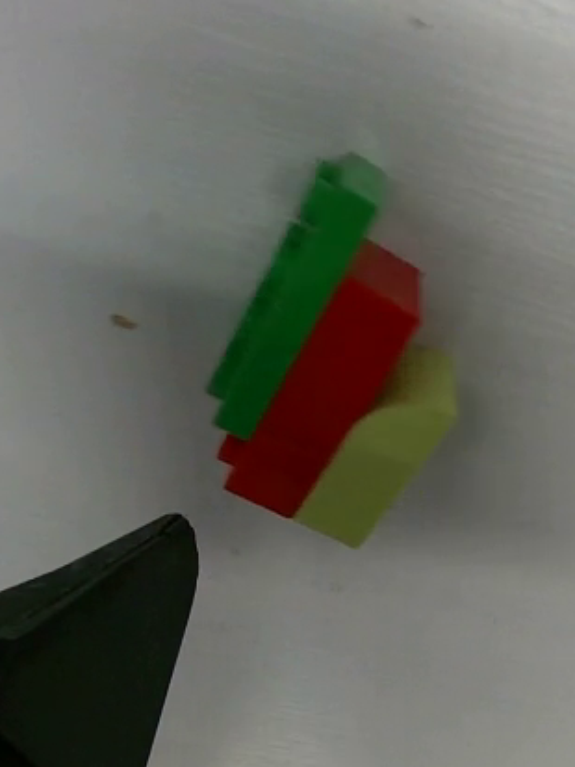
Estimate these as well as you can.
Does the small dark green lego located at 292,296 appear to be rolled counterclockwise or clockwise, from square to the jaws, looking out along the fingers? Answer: Clockwise
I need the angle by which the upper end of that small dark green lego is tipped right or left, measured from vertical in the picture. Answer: Right by 29 degrees
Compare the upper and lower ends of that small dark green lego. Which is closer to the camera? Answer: Upper
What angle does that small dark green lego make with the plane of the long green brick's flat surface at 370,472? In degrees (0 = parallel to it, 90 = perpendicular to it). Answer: 1 degree
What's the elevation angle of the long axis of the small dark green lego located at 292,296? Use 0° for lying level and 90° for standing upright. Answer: 1 degree
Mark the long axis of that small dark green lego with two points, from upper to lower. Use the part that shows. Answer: 368,161 and 219,427
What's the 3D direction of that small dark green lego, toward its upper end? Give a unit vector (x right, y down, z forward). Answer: (0.44, -0.75, -0.49)
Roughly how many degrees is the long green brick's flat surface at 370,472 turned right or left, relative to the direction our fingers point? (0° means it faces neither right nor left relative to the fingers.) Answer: Right by 1 degree
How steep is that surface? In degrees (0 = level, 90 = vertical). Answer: 1 degree
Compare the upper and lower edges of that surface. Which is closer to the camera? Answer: Upper
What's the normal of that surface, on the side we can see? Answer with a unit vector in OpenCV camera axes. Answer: (-0.14, 0.45, -0.88)
